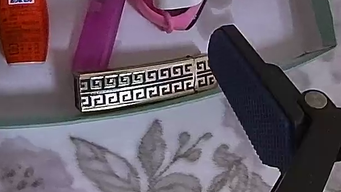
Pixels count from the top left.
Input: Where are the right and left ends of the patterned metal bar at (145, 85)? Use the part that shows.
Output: (213, 70) and (75, 96)
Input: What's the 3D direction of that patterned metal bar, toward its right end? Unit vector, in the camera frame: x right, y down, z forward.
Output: (0.93, -0.19, 0.32)
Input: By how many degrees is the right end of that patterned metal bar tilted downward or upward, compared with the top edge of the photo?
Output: up by 11°
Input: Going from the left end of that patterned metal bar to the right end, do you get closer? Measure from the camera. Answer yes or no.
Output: no
